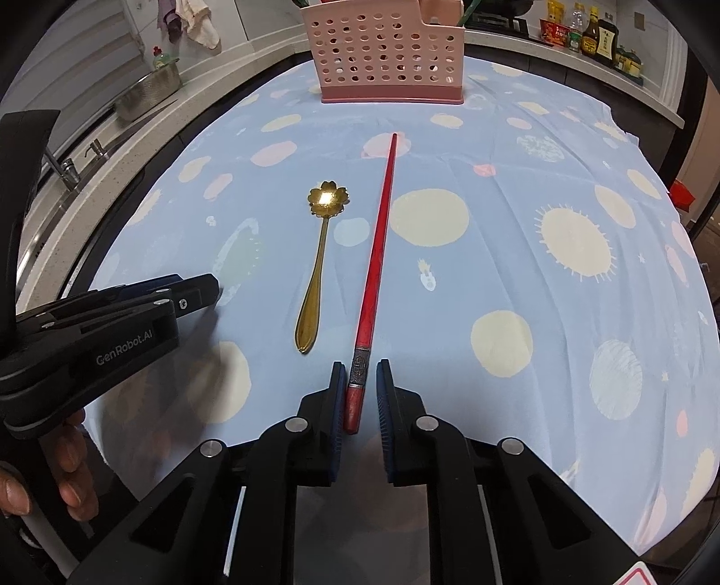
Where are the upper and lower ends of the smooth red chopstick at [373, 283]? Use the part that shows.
[395, 133] and [349, 433]
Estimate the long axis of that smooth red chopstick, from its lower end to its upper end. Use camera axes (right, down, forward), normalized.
x=0.15, y=-0.86, z=0.49
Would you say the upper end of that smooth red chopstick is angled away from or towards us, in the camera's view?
Away
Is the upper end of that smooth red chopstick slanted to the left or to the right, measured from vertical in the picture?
Right
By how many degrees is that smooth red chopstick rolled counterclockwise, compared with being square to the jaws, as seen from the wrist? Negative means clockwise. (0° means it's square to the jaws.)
-12
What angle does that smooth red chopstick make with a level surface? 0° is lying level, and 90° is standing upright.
1 degree
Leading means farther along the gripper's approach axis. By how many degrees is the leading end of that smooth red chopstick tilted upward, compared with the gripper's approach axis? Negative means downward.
47
